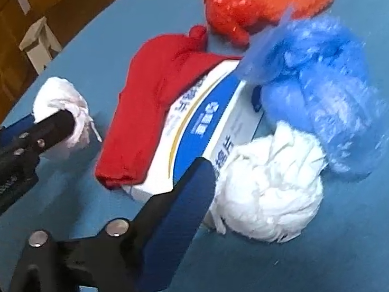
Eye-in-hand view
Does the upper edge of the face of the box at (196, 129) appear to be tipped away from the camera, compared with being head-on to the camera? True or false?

True

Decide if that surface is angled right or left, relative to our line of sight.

Left

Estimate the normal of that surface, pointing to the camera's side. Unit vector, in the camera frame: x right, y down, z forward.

[-0.42, -0.59, -0.69]

